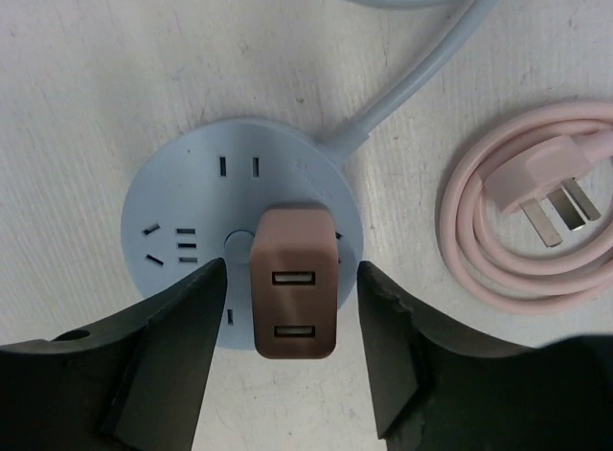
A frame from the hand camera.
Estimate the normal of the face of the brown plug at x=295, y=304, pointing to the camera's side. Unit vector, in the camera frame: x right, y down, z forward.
x=0.00, y=0.30, z=-0.95
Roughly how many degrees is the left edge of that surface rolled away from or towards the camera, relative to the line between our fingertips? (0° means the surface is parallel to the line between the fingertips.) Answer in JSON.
{"direction": "none", "degrees": 0}
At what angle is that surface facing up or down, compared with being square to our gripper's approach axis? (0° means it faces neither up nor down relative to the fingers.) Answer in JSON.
{"direction": "up", "degrees": 33}
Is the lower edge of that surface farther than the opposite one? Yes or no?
Yes.
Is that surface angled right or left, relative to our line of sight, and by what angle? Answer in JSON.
{"direction": "left", "degrees": 2}
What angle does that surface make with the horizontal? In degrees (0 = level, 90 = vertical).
0°.
